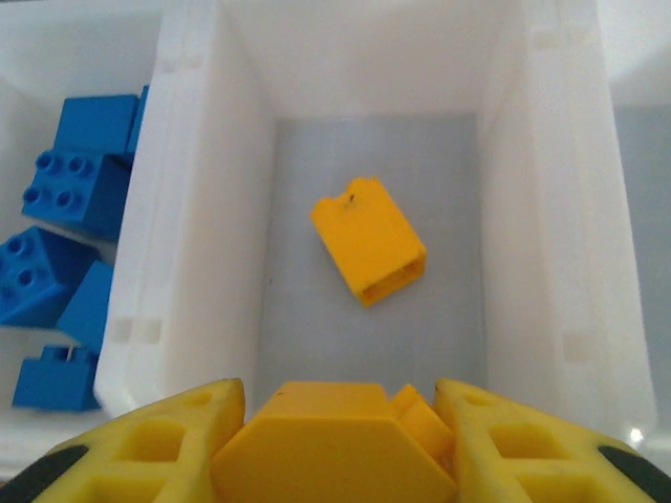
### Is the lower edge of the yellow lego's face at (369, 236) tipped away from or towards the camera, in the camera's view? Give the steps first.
Normal (right, down, forward): [-0.10, -0.28, -0.95]
Result: Towards the camera.

